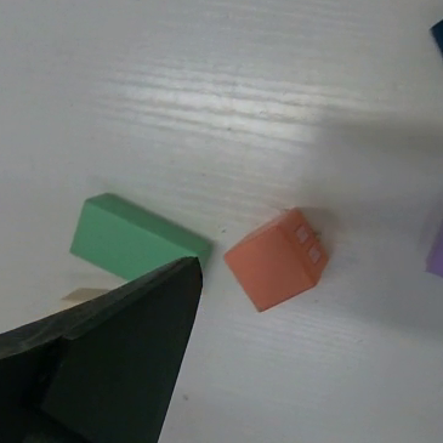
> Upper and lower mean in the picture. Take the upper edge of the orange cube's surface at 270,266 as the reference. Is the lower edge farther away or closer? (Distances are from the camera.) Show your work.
Normal (right, down, forward): [-0.39, 0.24, -0.89]
Result: Farther away.
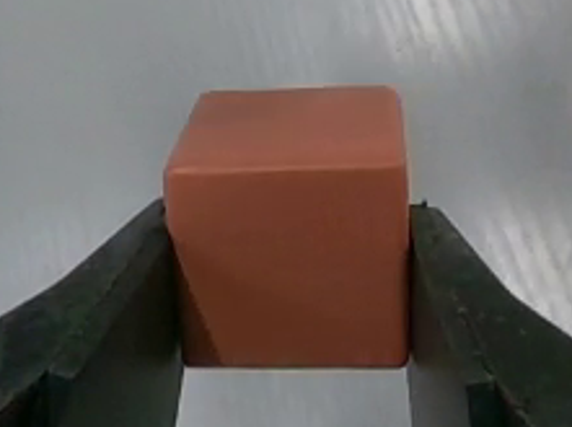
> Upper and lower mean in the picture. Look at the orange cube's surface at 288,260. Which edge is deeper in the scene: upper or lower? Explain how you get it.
Normal (right, down, forward): [-0.10, 0.42, -0.90]
Result: The lower edge.
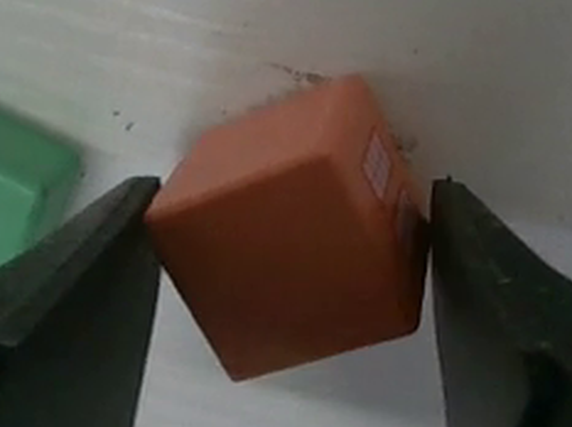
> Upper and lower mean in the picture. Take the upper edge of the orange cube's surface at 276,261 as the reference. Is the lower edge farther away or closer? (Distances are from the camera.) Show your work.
Normal (right, down, forward): [-0.21, 0.49, -0.85]
Result: Farther away.
